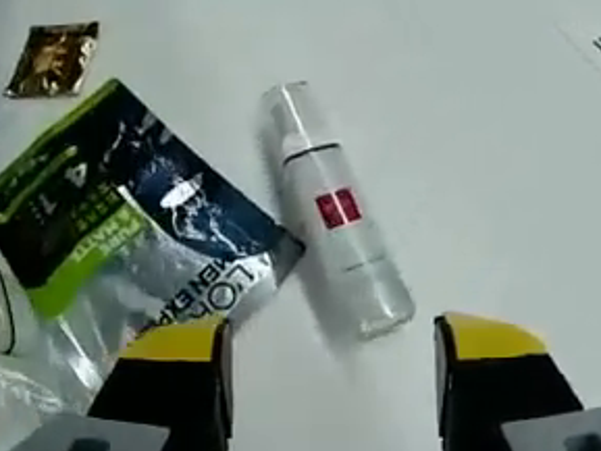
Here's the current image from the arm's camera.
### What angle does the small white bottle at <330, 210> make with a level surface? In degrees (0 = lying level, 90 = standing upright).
1°

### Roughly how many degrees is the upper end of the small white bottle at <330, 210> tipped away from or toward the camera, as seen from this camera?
24° away

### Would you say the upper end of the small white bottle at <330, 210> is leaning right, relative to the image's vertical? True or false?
false

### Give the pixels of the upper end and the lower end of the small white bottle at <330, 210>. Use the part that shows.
<279, 86> and <383, 333>

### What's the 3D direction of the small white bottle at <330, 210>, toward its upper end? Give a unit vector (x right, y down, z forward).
x=-0.33, y=-0.87, z=0.37

